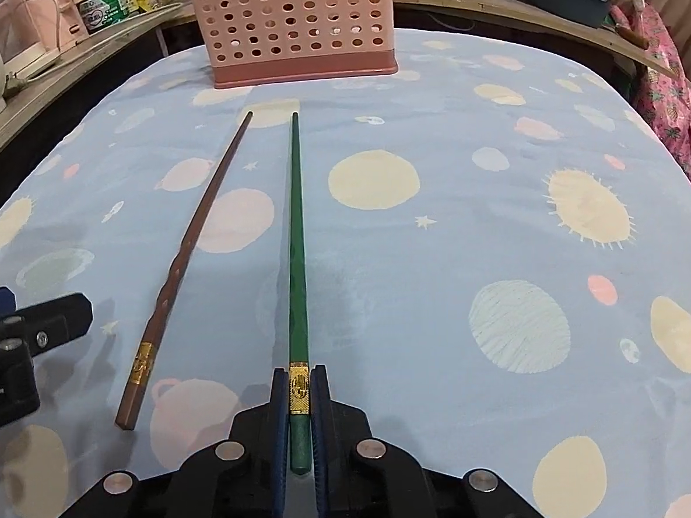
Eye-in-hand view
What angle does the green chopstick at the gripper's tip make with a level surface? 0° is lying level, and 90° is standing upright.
5°.

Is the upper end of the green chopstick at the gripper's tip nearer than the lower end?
No.

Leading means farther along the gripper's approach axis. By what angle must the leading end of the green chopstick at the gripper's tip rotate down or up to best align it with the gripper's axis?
Turn it 35° down.

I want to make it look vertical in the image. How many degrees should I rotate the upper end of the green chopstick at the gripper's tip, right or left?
Turn it 1° right.

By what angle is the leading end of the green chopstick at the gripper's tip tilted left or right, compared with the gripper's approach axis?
2° left.

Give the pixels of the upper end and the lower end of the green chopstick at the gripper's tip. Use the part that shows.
(294, 112) and (302, 475)

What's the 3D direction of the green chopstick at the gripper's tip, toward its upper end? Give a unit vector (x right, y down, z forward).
(-0.10, -0.71, 0.70)

